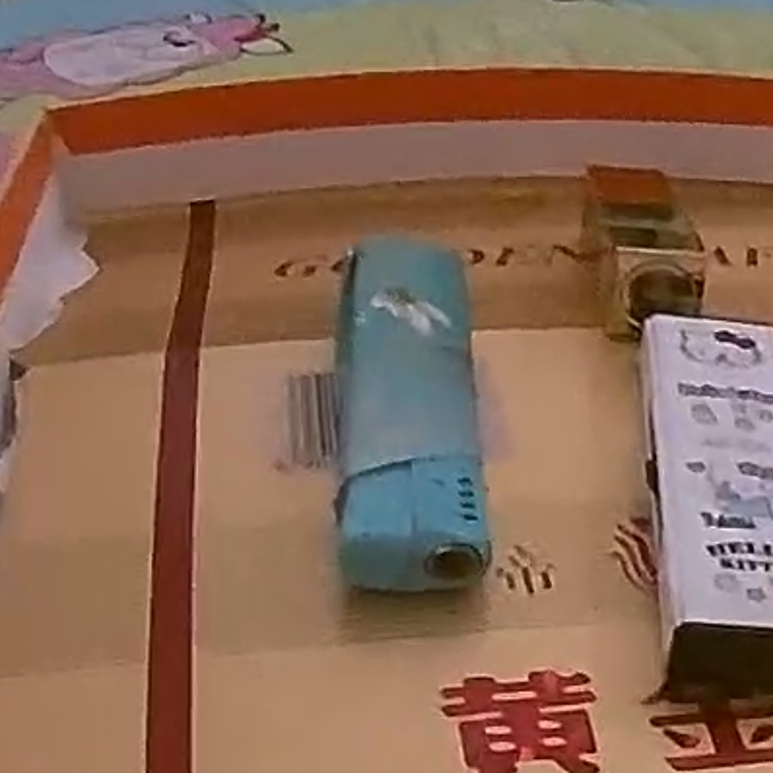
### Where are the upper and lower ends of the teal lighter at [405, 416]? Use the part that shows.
[396, 236] and [416, 596]

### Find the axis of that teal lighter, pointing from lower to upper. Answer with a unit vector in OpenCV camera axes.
x=-0.03, y=-0.62, z=0.78

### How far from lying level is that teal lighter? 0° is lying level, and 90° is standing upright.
6°

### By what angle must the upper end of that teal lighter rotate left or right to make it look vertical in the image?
turn it 3° right

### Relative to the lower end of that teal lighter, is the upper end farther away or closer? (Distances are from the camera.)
farther away

